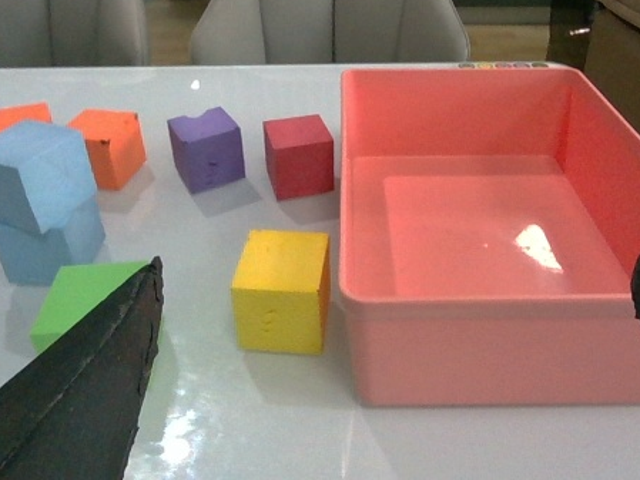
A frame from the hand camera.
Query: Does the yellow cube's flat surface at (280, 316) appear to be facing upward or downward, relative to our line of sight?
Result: Down
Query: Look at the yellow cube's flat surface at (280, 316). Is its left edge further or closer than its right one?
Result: Further
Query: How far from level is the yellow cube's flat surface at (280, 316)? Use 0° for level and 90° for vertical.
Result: 88 degrees
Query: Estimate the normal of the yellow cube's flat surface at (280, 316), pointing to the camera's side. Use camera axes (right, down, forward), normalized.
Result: [-0.13, 0.66, -0.74]
